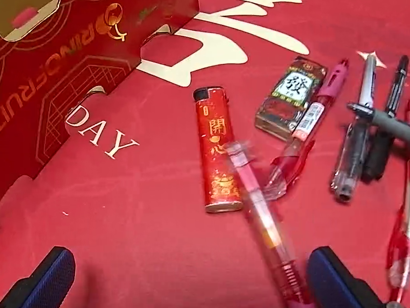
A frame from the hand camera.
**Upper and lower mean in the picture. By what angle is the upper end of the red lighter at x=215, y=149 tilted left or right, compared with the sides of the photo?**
Left by 5 degrees.

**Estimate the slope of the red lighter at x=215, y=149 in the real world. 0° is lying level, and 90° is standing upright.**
1 degree.

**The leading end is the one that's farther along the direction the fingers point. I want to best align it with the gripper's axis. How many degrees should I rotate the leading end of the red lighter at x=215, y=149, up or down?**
Turn it down by 48 degrees.

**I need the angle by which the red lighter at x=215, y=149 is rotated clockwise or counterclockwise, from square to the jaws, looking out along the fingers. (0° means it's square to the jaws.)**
Counterclockwise by 3 degrees.

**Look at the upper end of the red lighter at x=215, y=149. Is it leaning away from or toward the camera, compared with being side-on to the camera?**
Away.

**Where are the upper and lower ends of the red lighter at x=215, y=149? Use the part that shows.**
x=208, y=86 and x=220, y=213

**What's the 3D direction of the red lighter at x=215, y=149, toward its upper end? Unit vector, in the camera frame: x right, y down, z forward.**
[-0.06, -0.87, 0.49]

